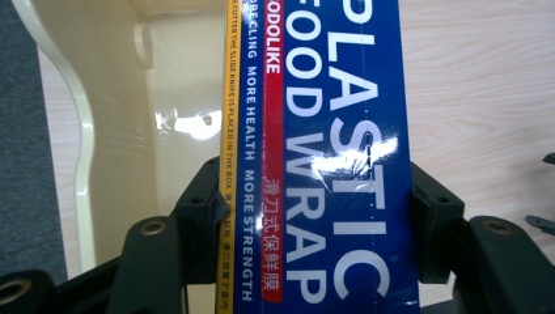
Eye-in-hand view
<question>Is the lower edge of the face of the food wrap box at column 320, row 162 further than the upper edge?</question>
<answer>No.</answer>
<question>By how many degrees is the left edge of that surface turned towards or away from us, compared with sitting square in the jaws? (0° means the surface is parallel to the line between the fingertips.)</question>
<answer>3° towards.</answer>
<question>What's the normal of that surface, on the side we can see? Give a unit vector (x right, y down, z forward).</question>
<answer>(0.06, -0.18, -0.98)</answer>
